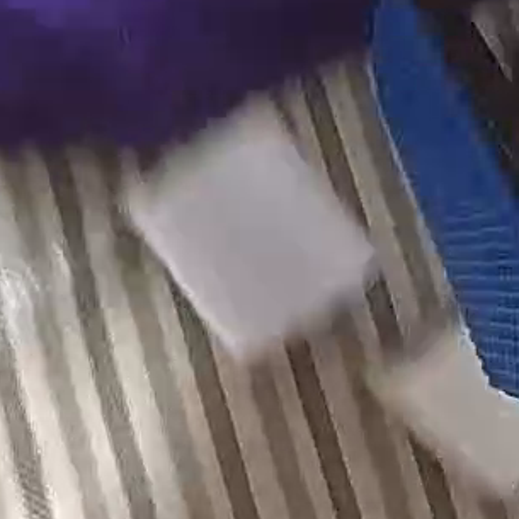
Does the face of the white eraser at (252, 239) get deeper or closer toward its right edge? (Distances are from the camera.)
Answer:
deeper
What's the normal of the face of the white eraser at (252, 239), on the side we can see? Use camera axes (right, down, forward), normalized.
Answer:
[0.17, -0.08, -0.98]
